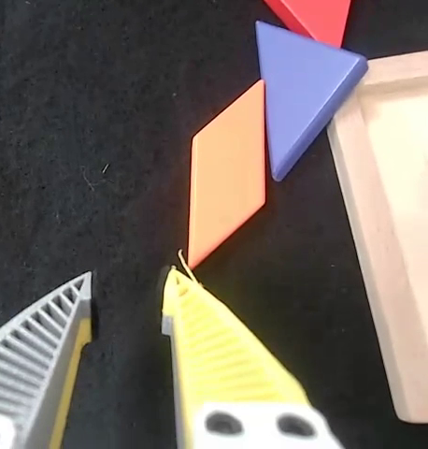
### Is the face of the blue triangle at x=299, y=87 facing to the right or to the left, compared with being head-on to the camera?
left

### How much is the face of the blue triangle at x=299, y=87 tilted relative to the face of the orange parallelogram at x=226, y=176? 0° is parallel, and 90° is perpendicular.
16 deg

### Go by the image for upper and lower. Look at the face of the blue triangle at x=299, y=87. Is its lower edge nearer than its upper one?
yes

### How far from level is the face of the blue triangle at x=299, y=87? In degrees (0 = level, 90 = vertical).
35 deg

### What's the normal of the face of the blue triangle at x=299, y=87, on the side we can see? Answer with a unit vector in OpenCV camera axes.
(-0.52, -0.22, -0.83)

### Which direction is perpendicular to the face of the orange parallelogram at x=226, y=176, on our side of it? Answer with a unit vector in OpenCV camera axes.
(-0.26, -0.25, -0.93)

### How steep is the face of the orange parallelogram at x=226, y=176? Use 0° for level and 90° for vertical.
18 deg

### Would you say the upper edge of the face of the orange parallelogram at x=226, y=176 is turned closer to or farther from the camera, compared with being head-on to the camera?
farther

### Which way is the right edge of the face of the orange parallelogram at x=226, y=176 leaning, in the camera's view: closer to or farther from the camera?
closer

